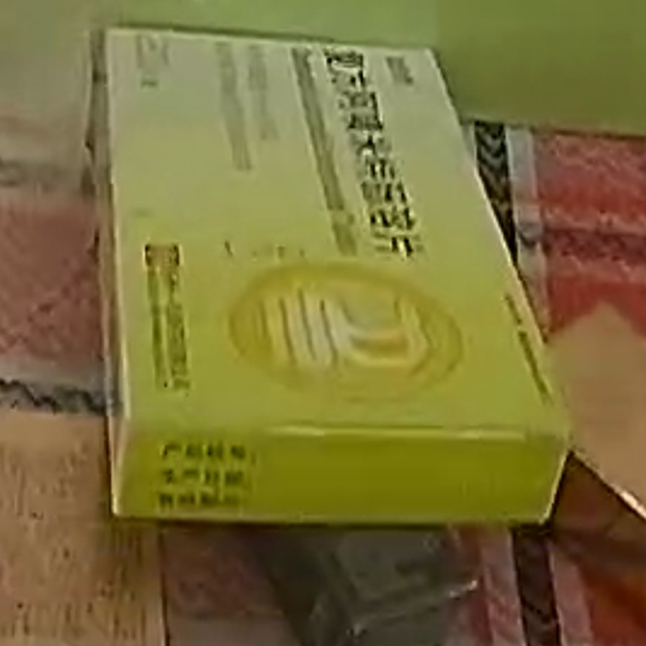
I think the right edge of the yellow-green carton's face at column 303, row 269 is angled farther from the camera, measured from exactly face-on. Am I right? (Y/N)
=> Y
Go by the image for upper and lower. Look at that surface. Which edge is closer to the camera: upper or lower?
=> Lower
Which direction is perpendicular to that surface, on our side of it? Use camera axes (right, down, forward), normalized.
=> x=0.15, y=-0.80, z=-0.59
